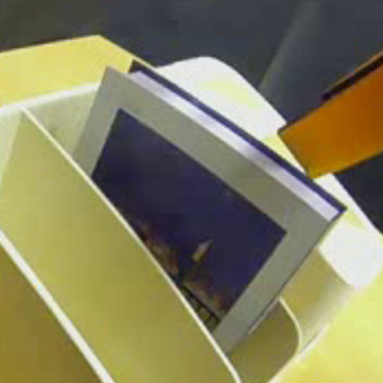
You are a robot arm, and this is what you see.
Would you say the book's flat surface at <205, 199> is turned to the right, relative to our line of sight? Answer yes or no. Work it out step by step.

Normal (right, down, forward): [-0.54, 0.23, -0.81]
Result: No.

